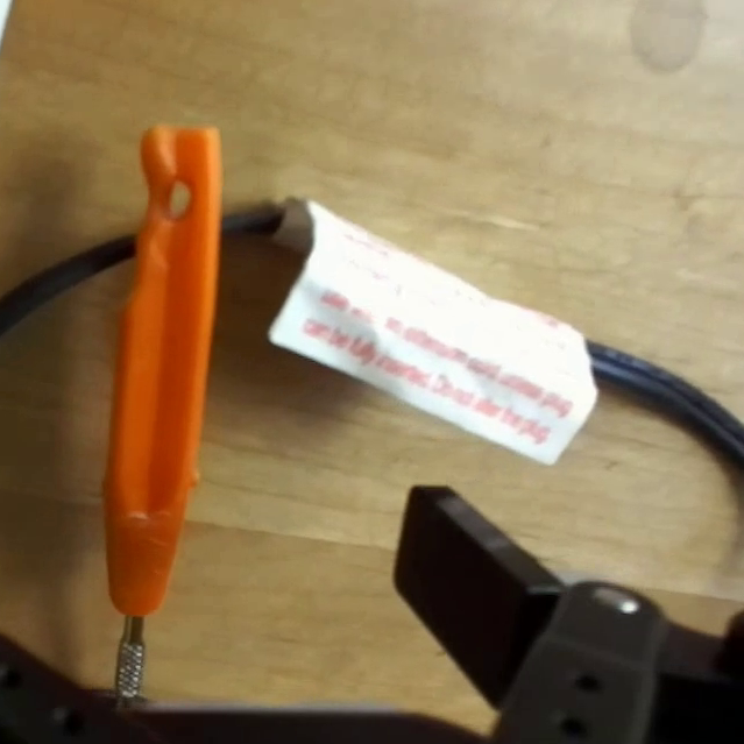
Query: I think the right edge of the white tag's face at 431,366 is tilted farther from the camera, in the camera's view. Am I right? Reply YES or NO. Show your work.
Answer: Normal (right, down, forward): x=0.45, y=0.29, z=-0.85
Result: YES
